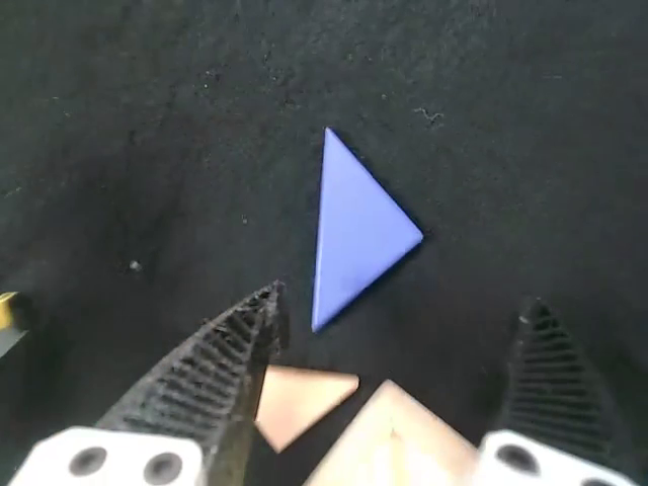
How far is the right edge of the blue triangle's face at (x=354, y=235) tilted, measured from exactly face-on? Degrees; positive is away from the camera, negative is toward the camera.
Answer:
0
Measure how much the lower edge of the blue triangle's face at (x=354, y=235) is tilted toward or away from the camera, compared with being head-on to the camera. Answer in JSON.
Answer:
{"direction": "none", "degrees": 0}
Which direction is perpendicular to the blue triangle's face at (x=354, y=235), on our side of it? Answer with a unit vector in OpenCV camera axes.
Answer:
(-0.07, 0.01, -1.00)
